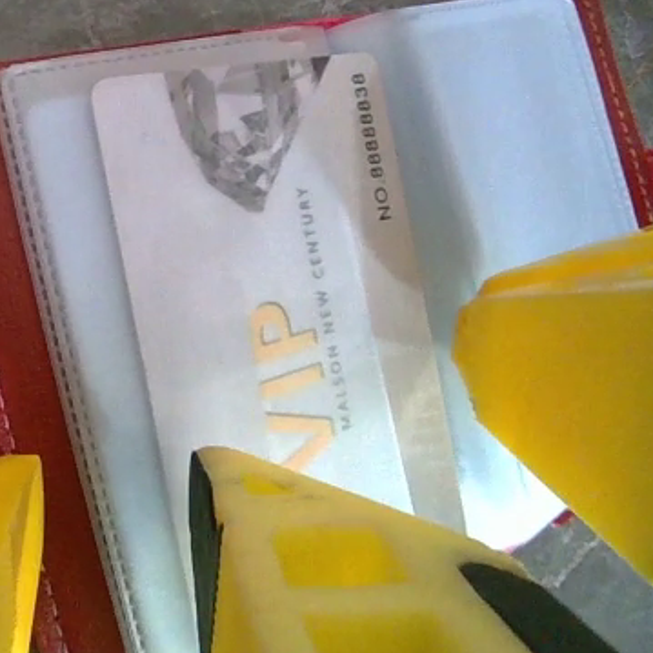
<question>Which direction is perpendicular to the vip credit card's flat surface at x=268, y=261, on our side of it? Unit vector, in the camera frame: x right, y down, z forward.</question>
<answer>x=0.66, y=0.02, z=-0.75</answer>
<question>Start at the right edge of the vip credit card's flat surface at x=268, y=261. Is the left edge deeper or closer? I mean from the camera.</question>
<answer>Closer.</answer>
